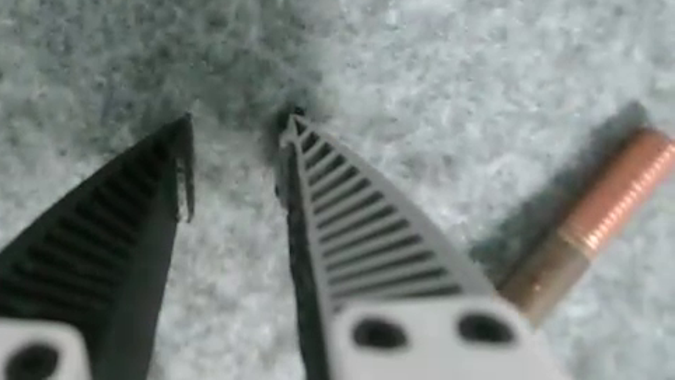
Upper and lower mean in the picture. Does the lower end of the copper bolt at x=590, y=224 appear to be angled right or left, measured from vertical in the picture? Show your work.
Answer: Ends: lower x=519, y=312; upper x=662, y=134
Result: left
